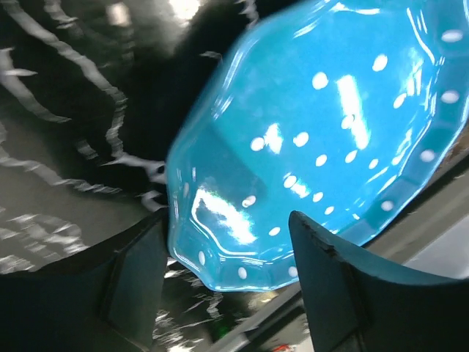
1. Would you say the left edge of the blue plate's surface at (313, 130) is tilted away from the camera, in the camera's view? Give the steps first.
Normal (right, down, forward): [0.38, 0.55, -0.75]
Result: no
